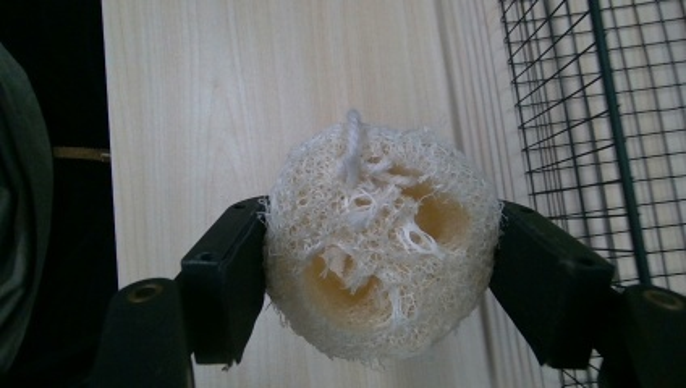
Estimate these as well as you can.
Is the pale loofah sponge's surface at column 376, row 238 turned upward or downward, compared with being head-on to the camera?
down
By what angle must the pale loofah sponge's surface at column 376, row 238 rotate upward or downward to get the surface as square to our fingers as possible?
turn it 9° down
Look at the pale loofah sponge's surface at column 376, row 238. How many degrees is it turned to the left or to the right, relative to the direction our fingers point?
1° right
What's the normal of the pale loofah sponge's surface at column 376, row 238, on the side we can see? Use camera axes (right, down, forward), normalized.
[0.03, 0.16, -0.99]
